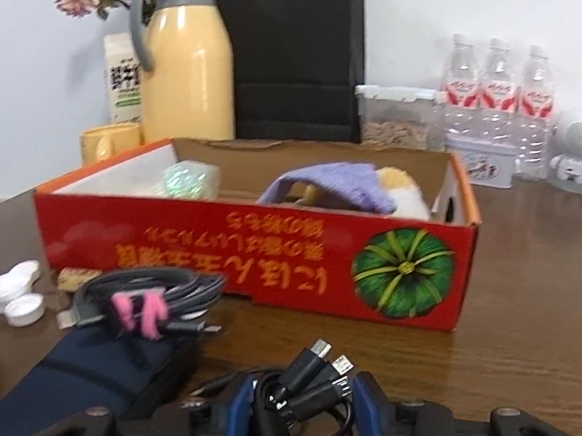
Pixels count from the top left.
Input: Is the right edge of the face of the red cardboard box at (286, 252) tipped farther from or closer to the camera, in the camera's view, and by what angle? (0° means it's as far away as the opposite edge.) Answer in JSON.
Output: {"direction": "closer", "degrees": 18}
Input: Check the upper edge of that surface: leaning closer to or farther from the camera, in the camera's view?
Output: closer
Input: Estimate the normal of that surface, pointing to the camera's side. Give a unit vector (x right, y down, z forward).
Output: [-0.28, 0.36, -0.89]
